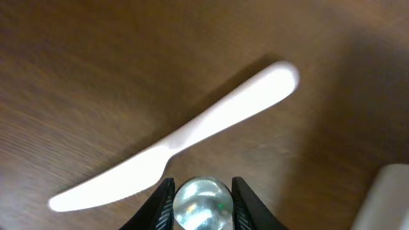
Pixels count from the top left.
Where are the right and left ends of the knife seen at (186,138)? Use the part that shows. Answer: (295,67) and (57,221)
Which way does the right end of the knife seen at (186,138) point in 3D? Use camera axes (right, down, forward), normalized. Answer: x=0.84, y=-0.55, z=-0.04
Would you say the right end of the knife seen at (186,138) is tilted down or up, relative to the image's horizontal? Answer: Up.
